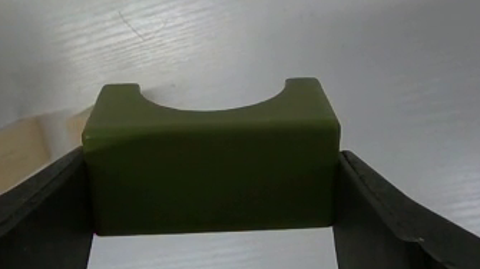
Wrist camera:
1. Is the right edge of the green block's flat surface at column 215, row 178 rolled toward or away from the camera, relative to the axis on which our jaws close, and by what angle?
2° away from the camera
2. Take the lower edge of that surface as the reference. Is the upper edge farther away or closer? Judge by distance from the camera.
Closer
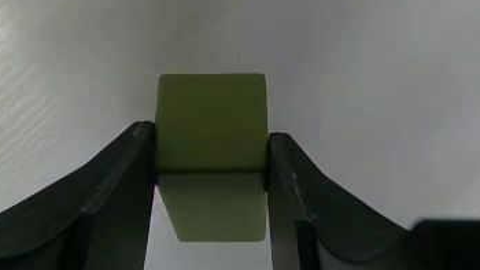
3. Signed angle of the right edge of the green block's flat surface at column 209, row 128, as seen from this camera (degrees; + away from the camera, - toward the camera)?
-4
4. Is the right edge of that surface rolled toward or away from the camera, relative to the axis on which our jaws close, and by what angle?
1° toward the camera
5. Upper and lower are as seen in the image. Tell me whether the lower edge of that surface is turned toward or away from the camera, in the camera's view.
Toward the camera
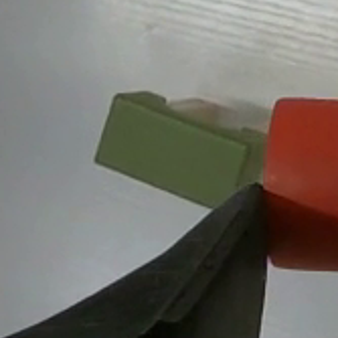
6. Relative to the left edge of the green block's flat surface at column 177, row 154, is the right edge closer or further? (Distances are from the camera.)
Closer
